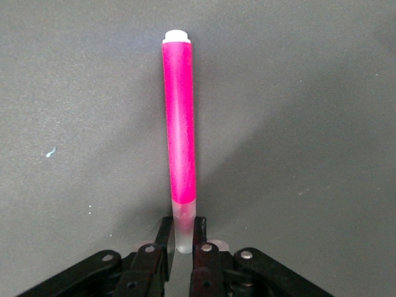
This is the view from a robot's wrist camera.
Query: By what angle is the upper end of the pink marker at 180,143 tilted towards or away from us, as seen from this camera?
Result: towards us by 18°
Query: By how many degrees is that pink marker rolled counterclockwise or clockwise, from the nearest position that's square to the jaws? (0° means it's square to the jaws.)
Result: 0°
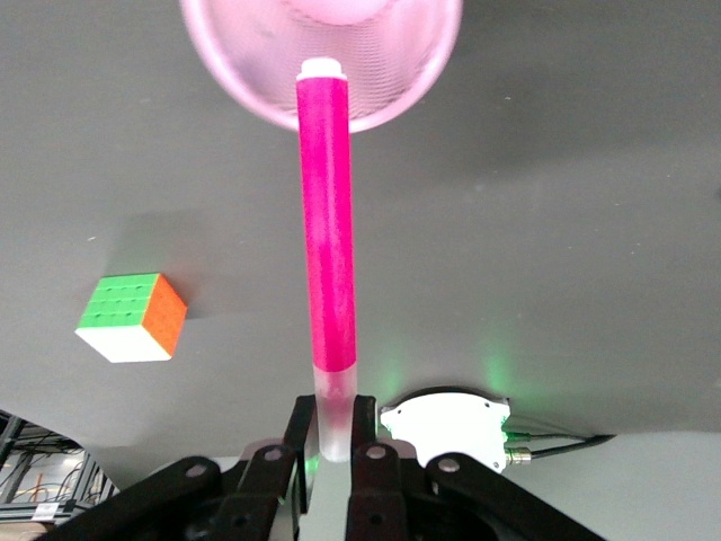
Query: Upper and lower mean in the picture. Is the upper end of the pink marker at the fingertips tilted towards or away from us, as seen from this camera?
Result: towards us
